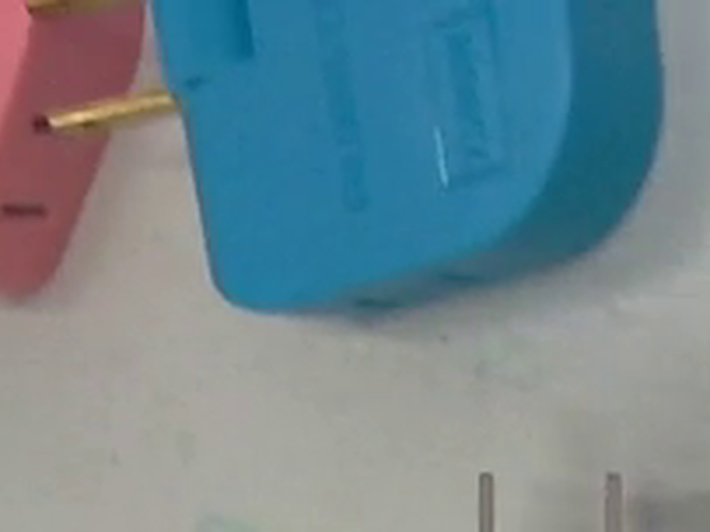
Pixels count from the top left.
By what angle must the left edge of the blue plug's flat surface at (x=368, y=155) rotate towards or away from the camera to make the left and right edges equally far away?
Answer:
turn it 43° towards the camera
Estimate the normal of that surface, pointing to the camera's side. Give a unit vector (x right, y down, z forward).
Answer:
x=-0.69, y=-0.02, z=-0.72
